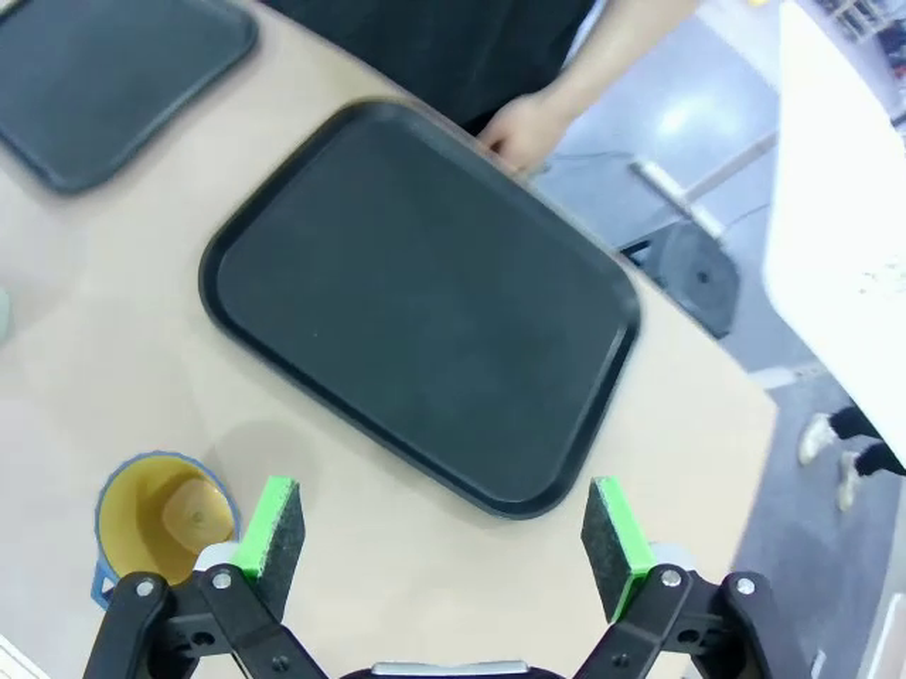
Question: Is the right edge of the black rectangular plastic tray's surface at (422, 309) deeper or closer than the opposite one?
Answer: deeper

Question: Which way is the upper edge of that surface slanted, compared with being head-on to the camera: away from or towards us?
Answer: away from us

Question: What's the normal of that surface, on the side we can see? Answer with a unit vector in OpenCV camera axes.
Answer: (0.32, -0.23, -0.92)

